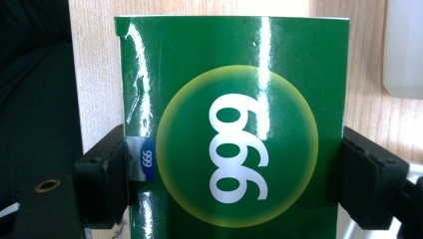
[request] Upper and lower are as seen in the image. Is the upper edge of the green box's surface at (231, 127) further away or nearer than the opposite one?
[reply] nearer
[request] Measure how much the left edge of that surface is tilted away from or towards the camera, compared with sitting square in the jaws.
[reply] 1° towards
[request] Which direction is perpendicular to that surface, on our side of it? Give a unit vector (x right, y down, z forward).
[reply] x=0.03, y=0.14, z=-0.99
